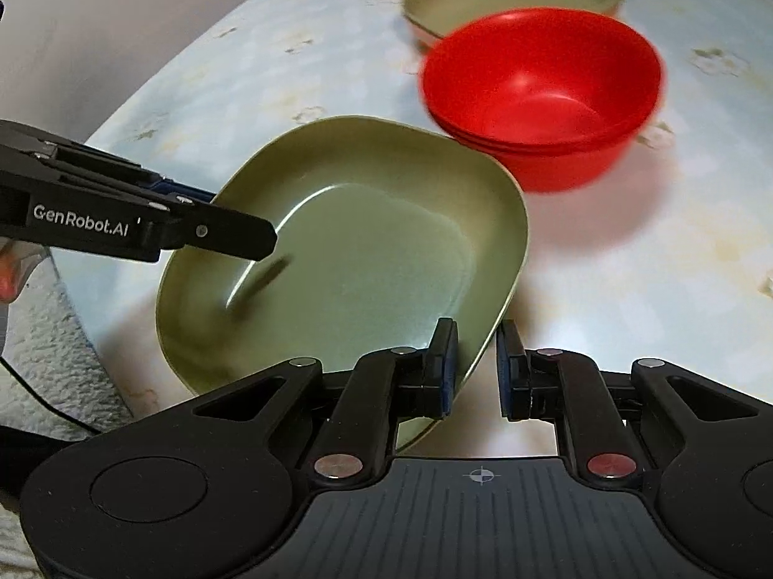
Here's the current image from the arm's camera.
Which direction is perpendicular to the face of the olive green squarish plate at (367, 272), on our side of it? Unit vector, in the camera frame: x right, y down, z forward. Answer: (-0.29, -0.34, -0.89)
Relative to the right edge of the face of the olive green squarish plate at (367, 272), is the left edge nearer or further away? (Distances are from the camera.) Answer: further away
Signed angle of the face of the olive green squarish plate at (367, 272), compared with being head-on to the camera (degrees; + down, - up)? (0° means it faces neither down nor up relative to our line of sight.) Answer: -23
